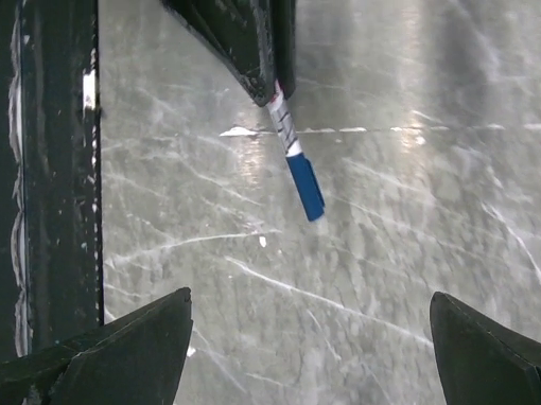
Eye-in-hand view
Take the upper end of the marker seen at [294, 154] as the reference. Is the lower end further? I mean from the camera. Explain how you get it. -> Ends: lower [319, 219]; upper [269, 84]
Axis, upper to lower (right, down, forward): x=0.37, y=0.89, z=0.25
Result: Yep.
